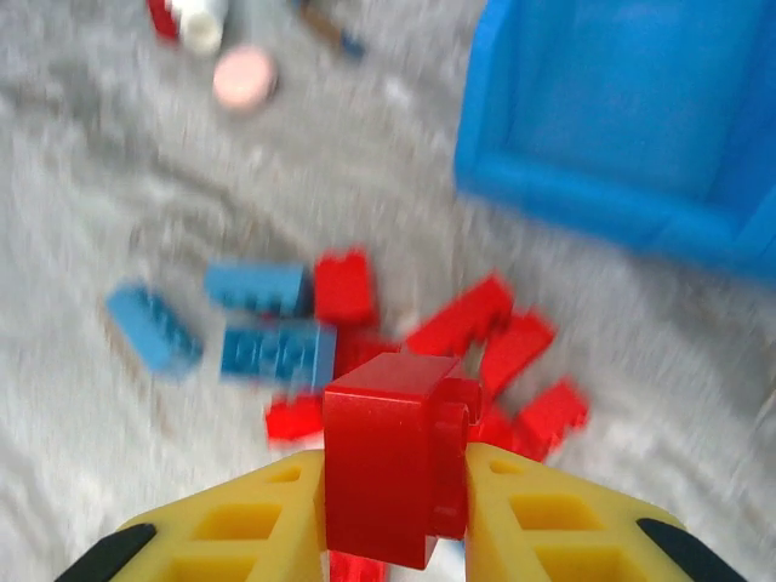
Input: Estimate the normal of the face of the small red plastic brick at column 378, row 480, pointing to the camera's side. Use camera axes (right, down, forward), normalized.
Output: (-0.26, 0.02, -0.97)
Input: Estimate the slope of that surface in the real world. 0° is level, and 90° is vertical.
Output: 19 deg
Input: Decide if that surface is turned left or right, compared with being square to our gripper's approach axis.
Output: left
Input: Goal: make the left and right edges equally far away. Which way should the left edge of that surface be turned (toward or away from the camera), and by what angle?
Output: turn it 17 deg toward the camera
